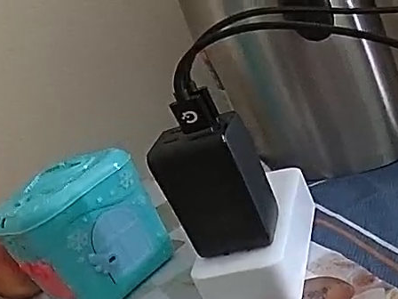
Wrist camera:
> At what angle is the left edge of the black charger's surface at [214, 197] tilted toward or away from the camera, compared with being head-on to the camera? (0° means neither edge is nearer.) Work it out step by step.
Normal (right, down, forward): x=-0.15, y=0.40, z=-0.90
Result: away by 8°
